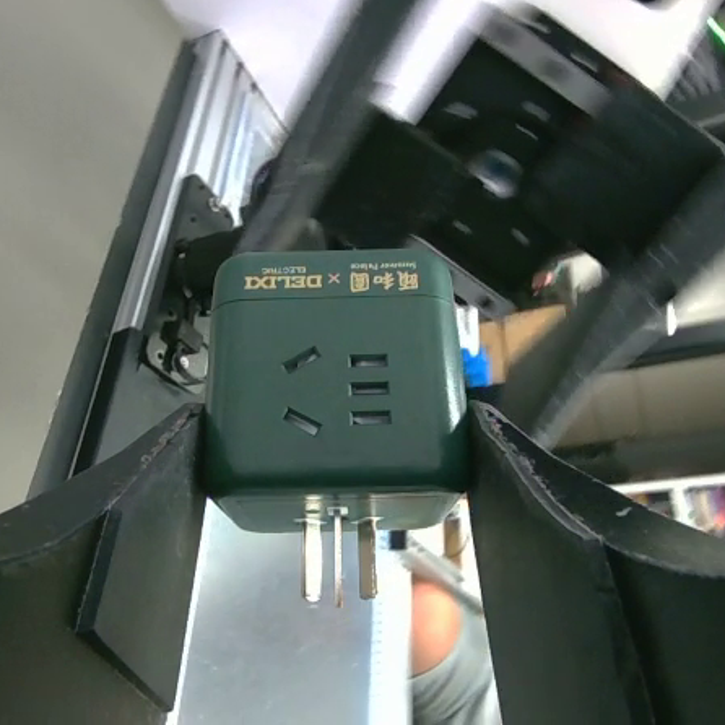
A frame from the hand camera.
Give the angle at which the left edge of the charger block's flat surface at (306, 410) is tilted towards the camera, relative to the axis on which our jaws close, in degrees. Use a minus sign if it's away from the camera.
0
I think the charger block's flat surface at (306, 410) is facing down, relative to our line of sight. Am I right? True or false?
False
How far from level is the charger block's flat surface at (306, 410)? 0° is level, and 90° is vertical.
65 degrees
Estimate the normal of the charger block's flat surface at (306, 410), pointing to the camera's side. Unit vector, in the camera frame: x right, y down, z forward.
(0.02, -0.39, -0.92)
